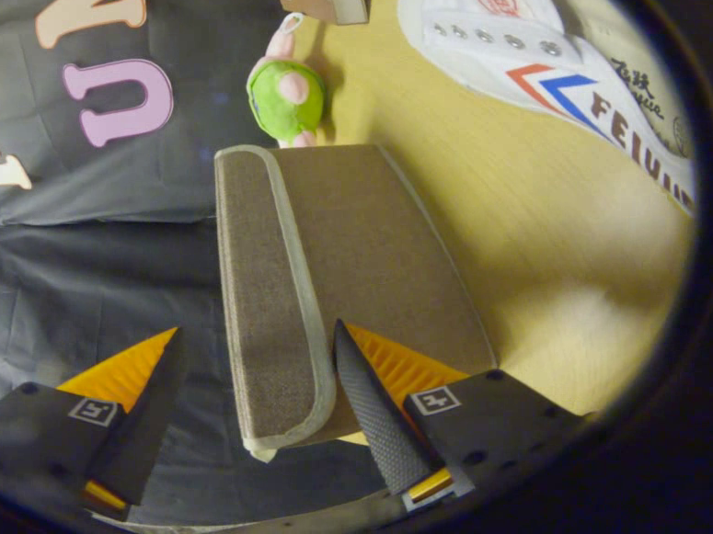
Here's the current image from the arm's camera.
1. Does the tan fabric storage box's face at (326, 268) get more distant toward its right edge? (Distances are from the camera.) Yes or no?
yes
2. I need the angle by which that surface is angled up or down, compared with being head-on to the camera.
up by 29 degrees
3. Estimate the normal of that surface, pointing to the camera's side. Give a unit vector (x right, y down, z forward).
x=0.38, y=-0.48, z=-0.79
